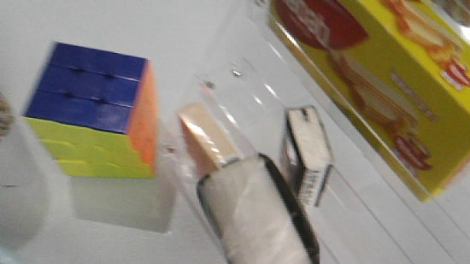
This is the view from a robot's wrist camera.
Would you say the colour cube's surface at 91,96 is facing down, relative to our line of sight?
no
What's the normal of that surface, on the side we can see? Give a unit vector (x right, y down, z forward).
[0.04, -0.56, -0.83]
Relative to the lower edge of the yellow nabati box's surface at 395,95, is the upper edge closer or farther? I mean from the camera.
closer
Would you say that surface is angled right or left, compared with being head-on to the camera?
left
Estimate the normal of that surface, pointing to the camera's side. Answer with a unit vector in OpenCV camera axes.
[-0.83, 0.44, -0.34]
